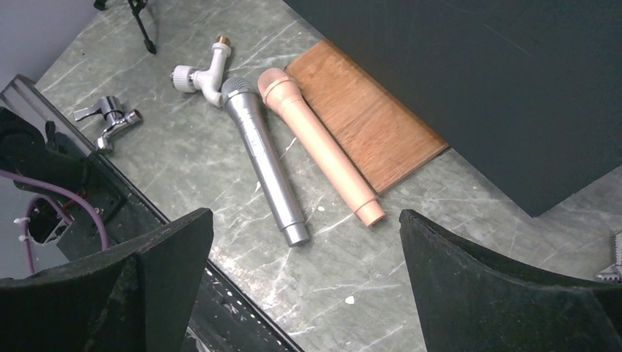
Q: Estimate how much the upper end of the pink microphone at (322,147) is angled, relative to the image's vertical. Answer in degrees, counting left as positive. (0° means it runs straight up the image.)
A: 37
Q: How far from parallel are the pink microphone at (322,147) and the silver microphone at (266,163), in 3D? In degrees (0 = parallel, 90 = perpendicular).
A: 12°.
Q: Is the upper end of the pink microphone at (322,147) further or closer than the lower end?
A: Further.
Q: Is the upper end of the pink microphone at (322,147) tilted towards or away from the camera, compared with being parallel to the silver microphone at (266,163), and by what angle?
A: 0°.
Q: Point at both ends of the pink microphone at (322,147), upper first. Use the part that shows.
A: (264,72) and (378,220)
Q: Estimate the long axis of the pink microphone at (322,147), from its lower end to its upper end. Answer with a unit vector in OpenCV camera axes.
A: (-0.56, -0.77, 0.31)
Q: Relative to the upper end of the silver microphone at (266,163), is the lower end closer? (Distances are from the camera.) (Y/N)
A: Y
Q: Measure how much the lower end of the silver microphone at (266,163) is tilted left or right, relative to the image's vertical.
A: Right by 21°.
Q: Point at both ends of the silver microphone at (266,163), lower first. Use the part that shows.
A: (298,245) and (233,77)
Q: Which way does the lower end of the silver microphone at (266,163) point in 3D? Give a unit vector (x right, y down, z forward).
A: (0.37, 0.88, -0.29)
